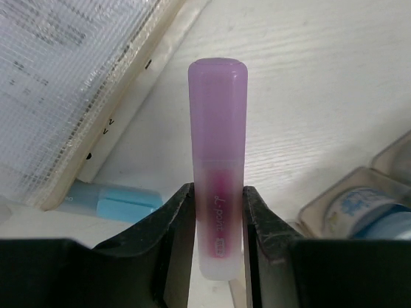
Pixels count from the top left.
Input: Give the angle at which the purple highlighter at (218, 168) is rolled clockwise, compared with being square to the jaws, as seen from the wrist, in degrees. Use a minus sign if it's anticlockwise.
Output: 1
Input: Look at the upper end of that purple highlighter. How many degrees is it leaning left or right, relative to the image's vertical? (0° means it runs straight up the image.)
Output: 0 degrees
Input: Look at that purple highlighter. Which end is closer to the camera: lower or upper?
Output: the upper end
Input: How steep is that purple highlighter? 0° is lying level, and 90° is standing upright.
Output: 7 degrees
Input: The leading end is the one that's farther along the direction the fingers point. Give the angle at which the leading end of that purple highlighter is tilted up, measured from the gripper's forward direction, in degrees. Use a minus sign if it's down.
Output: 61
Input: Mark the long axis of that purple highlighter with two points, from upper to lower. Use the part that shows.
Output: (218, 57) and (219, 280)
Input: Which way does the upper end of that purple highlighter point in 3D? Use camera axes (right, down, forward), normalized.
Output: [-0.02, -0.93, -0.35]
